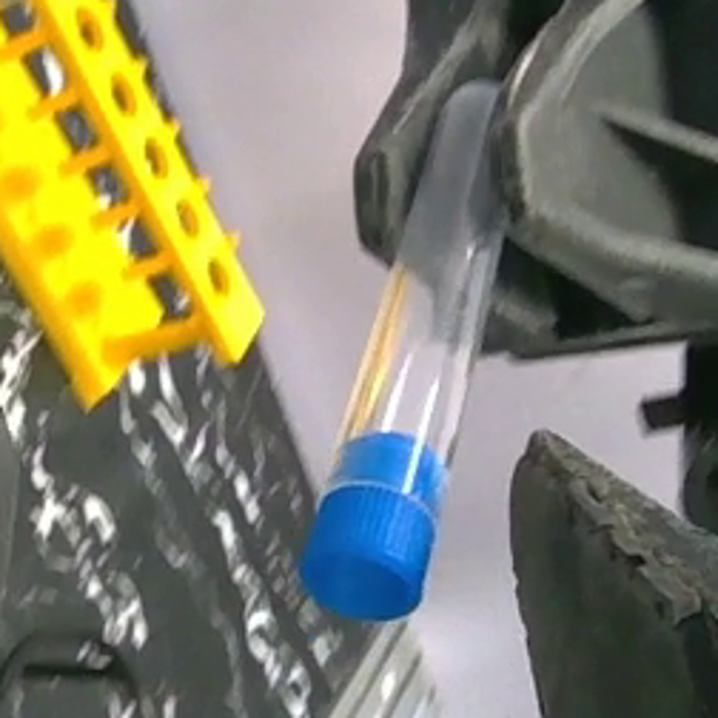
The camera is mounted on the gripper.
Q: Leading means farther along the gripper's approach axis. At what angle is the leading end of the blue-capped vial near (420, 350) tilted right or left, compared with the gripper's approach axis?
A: 15° right
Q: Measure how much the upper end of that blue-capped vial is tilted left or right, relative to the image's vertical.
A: 14° right
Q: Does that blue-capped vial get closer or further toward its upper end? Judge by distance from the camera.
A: further
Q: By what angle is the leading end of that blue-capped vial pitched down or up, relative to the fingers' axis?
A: 9° down
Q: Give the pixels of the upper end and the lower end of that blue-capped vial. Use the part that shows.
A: (484, 81) and (355, 619)
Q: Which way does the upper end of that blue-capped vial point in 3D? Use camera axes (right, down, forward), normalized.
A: x=0.20, y=-0.67, z=0.71
